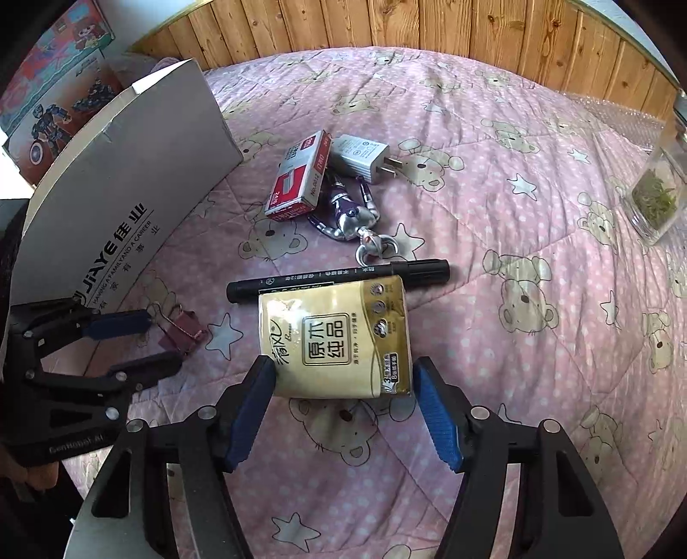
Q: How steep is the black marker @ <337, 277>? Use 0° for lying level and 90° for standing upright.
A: 1°.
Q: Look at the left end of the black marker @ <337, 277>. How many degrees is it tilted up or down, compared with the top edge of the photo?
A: 6° down.
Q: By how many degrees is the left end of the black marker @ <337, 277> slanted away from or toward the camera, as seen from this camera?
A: 8° away.
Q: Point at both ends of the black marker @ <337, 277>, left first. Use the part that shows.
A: <225, 289> and <450, 267>
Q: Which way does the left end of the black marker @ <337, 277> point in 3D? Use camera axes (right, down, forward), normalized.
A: (-0.99, 0.10, 0.09)
